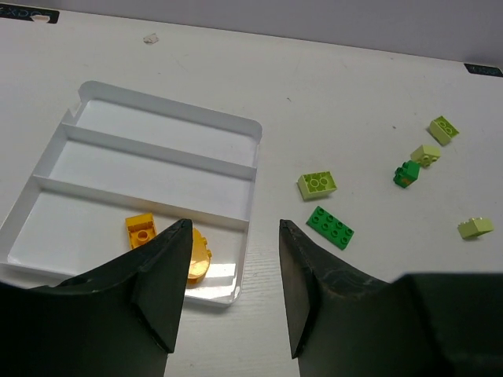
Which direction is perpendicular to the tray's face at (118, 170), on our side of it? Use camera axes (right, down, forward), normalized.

x=0.23, y=-0.46, z=-0.86

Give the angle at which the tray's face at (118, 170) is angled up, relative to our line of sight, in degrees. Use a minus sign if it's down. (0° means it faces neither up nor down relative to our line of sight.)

31

